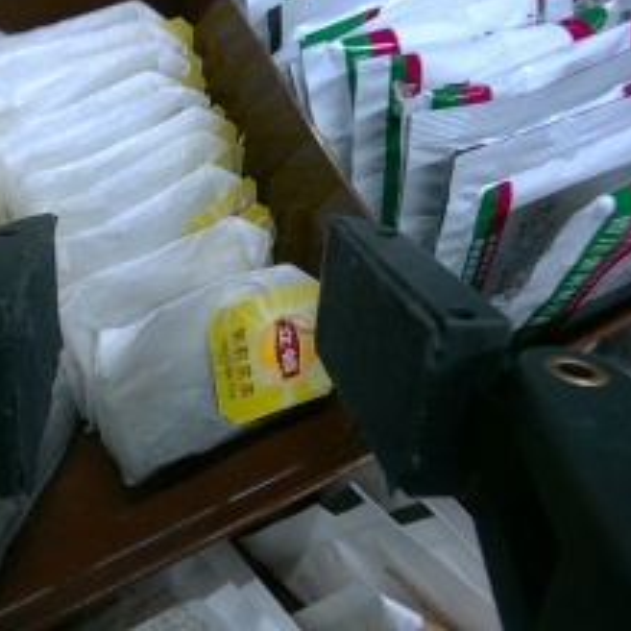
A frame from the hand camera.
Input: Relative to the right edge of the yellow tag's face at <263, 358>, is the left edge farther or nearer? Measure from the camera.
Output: nearer
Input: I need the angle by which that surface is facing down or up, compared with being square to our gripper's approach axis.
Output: 22° up
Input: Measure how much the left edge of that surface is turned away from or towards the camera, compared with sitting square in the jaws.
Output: 15° towards the camera
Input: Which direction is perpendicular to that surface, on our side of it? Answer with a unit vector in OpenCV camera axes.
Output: [0.50, -0.03, -0.87]
